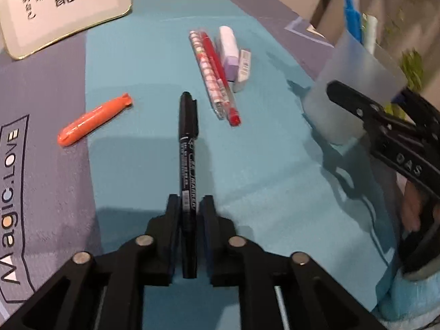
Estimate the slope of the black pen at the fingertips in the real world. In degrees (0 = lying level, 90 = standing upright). 0 deg
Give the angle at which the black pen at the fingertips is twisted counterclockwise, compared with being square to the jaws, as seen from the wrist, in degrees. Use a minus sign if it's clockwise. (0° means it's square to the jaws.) 0
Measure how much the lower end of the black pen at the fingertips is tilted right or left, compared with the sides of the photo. 0 deg
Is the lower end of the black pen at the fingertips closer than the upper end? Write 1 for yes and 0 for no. 1
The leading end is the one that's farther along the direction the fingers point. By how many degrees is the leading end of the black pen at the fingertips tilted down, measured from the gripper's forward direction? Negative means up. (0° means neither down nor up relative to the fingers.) -46
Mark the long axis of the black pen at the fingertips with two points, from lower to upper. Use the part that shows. (188, 278) and (188, 91)
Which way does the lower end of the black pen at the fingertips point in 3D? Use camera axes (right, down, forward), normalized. x=0.06, y=0.91, z=-0.41
